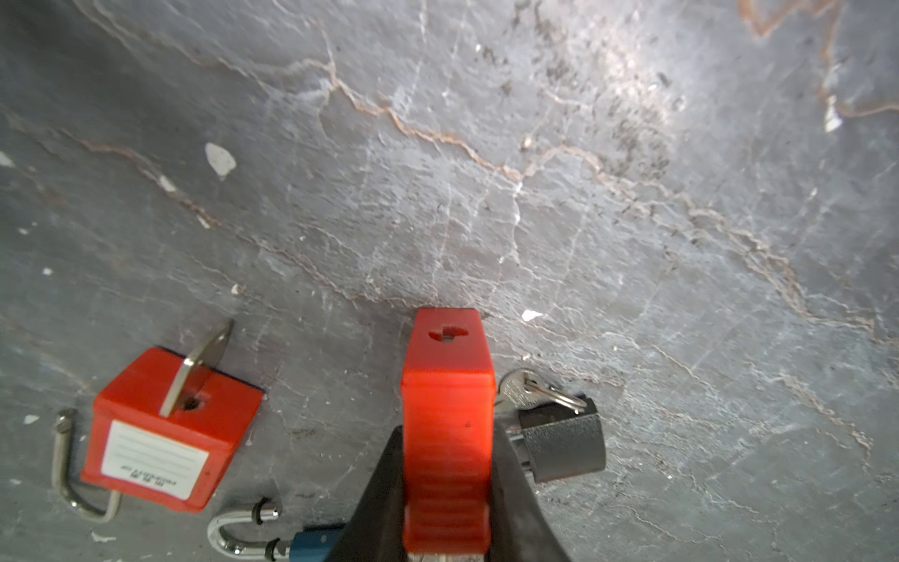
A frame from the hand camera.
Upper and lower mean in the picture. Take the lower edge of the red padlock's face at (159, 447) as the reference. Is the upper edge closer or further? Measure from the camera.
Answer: Closer.
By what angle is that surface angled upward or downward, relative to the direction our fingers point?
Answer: 2° down.
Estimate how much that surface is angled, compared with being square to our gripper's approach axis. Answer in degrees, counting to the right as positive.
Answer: 0
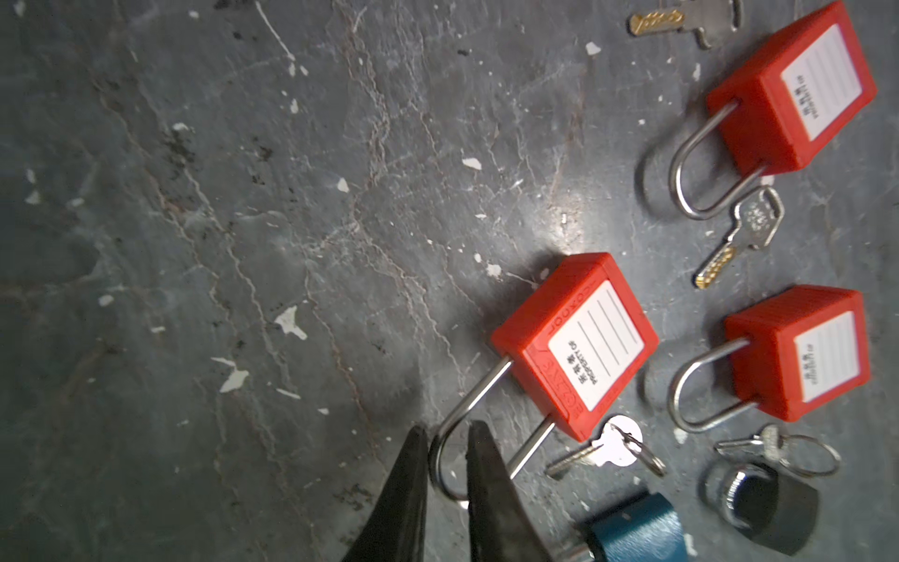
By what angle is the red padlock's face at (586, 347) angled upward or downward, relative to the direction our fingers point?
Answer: 27° up.
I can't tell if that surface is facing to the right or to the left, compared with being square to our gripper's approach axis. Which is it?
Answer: Right.
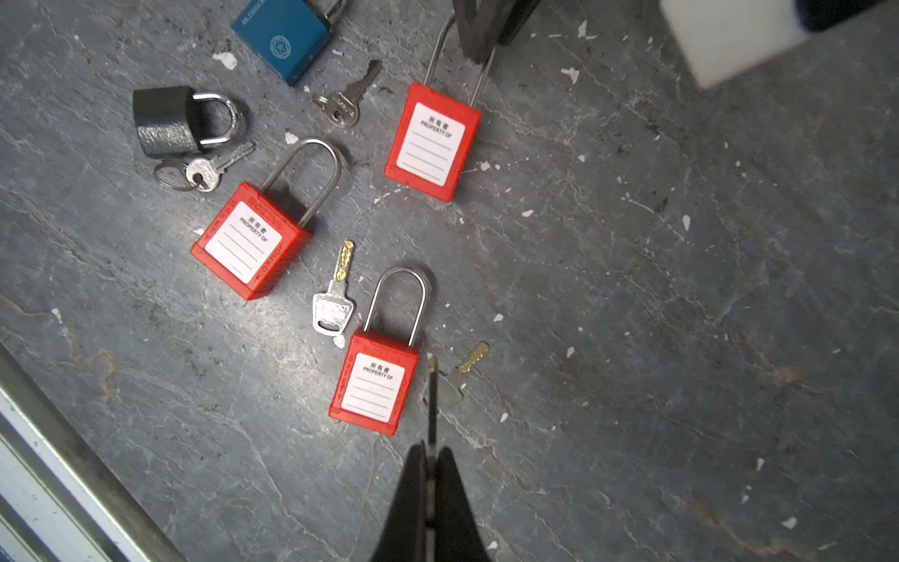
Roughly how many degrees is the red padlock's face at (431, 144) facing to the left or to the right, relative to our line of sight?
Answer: 4° right.
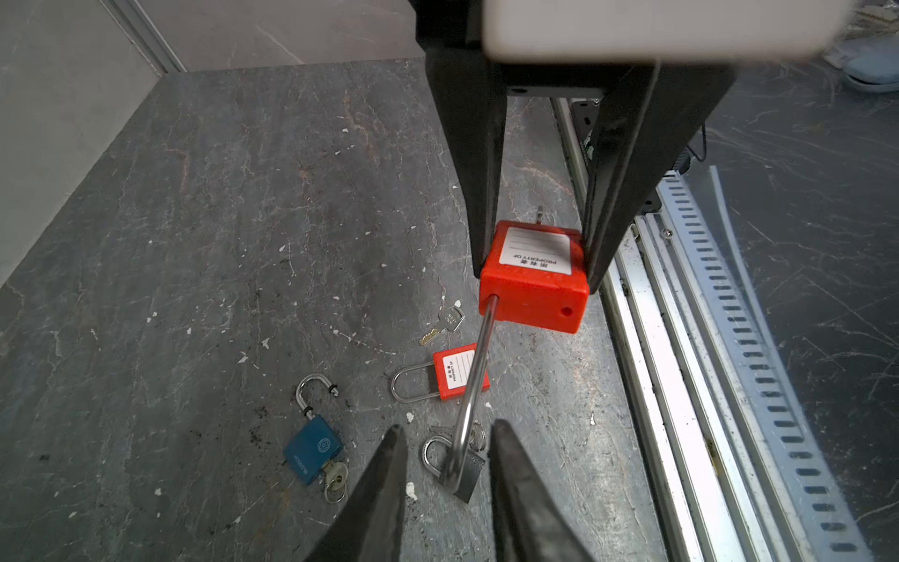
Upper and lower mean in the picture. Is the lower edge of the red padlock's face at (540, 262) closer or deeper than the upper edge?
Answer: Closer.
